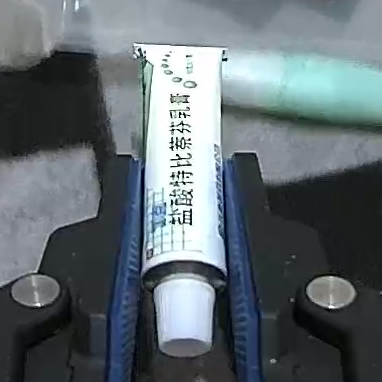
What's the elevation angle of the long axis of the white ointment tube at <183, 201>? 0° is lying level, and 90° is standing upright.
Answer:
0 deg
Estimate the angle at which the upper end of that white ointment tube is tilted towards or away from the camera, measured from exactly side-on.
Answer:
37 deg away from the camera
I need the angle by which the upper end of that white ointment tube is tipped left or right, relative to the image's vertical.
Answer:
1 deg left
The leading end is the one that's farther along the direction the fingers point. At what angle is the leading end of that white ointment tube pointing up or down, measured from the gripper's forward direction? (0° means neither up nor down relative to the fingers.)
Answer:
24 deg up
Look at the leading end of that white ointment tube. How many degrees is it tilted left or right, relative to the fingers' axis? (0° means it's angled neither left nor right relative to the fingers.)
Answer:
1 deg left
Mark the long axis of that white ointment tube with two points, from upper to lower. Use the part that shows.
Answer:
<181, 44> and <186, 357>
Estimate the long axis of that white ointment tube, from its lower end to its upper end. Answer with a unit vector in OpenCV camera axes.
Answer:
x=-0.02, y=-0.82, z=0.57
